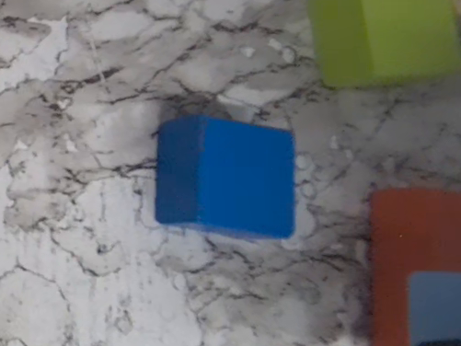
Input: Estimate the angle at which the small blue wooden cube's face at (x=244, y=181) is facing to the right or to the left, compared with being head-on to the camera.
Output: 45° to the right
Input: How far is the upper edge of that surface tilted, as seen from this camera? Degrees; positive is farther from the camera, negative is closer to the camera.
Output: 7
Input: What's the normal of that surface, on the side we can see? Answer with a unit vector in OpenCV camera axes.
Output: (0.69, -0.10, -0.71)
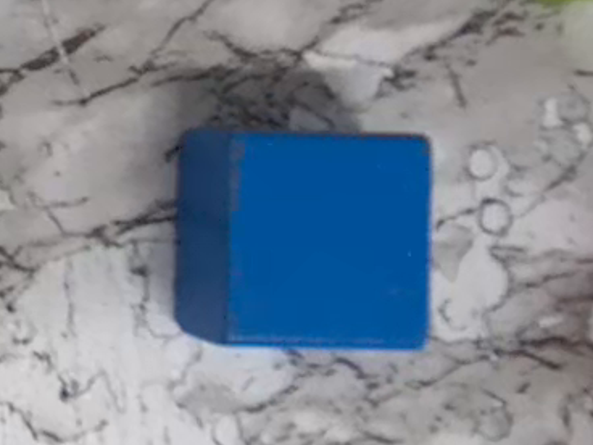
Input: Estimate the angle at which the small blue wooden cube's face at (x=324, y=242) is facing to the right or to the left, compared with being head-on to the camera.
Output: 32° to the right
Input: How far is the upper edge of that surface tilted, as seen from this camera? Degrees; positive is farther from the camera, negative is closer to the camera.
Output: -7
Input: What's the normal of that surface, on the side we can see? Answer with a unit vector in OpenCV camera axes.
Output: (0.51, 0.10, -0.85)
